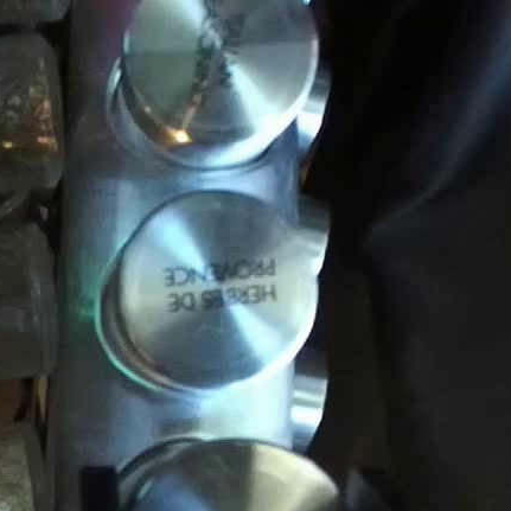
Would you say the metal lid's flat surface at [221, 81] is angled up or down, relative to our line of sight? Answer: Up.
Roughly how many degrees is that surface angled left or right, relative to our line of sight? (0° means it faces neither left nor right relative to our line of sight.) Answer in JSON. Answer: {"direction": "right", "degrees": 5}
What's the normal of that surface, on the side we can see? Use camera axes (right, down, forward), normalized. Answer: (0.13, -0.16, -0.98)
